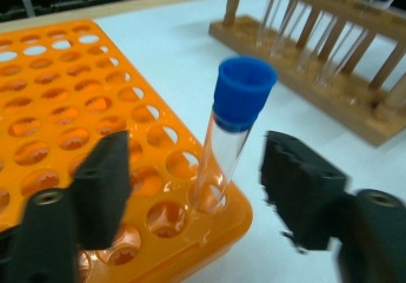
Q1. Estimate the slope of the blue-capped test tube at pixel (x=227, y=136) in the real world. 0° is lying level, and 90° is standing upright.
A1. 88°

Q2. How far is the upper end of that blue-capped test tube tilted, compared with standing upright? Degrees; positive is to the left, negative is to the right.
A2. -2

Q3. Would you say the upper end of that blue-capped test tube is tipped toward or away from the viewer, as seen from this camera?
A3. toward the viewer

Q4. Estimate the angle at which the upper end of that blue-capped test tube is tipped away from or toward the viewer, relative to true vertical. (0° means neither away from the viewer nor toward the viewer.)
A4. 0°

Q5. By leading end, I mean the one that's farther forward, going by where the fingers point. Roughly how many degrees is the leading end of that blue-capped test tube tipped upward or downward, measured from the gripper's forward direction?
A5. downward by 60°

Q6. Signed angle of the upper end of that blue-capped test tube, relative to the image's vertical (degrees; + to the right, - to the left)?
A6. 18

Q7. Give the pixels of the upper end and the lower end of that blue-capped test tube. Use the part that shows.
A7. (x=252, y=57) and (x=202, y=211)

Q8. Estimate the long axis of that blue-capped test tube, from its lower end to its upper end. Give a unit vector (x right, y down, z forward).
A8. [0.16, -0.67, -0.72]

